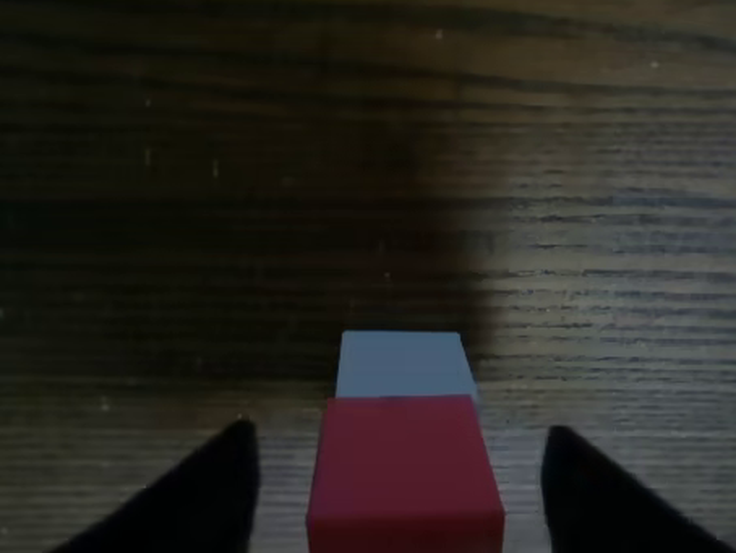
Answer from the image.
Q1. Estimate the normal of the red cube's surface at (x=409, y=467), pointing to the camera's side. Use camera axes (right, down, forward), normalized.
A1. x=-0.02, y=-0.91, z=-0.41

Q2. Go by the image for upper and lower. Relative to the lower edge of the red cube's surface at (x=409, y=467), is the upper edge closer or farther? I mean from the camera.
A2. Farther.

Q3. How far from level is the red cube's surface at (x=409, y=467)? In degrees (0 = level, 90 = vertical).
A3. 87°.

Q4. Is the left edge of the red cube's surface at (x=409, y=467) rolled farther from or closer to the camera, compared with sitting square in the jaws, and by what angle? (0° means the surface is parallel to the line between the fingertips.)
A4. 1° closer to the camera.

